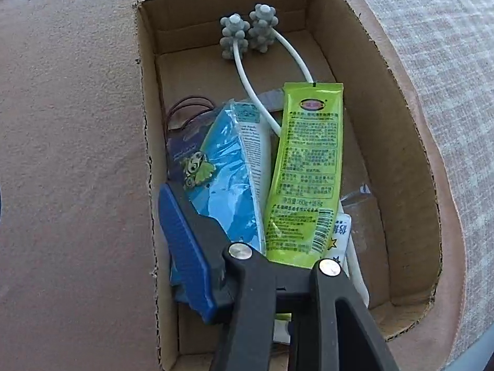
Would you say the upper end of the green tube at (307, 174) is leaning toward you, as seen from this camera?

No.

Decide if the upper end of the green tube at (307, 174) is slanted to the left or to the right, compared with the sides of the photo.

Right.

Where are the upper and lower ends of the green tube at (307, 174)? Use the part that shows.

(315, 82) and (287, 264)

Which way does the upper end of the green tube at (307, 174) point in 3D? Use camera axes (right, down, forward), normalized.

x=0.24, y=-0.87, z=0.44

